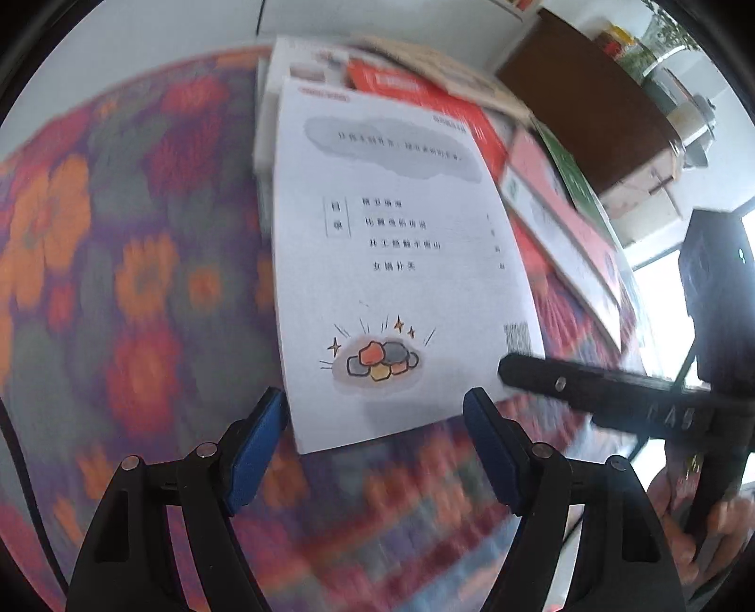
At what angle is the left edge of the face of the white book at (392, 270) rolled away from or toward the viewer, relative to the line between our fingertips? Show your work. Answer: Normal (right, down, forward): x=0.37, y=-0.26, z=-0.89
Line between the fingertips: x=1.00, y=0.01, z=0.02
Result: toward by 20°
